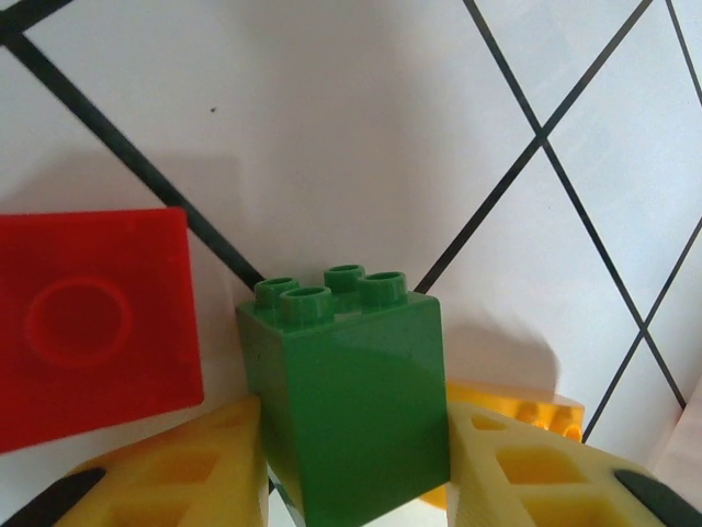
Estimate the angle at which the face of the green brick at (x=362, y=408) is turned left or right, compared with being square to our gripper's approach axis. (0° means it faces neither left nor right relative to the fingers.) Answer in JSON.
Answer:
{"direction": "right", "degrees": 26}
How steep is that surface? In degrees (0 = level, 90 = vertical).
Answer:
5 degrees
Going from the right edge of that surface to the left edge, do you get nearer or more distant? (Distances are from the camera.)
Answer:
nearer
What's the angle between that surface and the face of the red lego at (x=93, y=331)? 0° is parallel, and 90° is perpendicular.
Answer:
5 degrees
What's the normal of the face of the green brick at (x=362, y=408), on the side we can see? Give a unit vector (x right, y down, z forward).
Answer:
(0.41, 0.03, -0.91)
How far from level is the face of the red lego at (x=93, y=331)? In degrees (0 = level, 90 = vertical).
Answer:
1 degree
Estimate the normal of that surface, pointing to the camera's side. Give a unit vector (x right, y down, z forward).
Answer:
(0.49, 0.06, -0.87)
